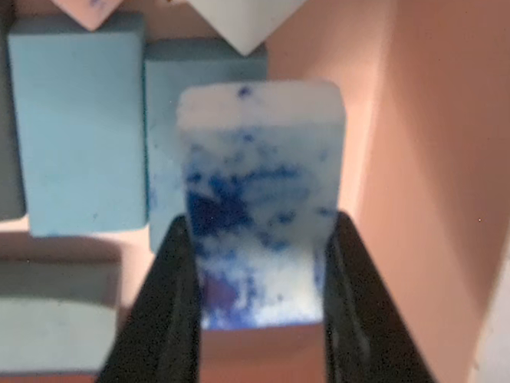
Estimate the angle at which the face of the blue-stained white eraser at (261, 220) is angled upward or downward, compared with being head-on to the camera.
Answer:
45° down
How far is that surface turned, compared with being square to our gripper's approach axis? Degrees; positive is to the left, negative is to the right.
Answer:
-3
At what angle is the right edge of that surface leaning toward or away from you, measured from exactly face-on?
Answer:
6° away
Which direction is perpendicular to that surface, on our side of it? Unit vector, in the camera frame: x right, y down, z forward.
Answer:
x=0.06, y=0.68, z=-0.73
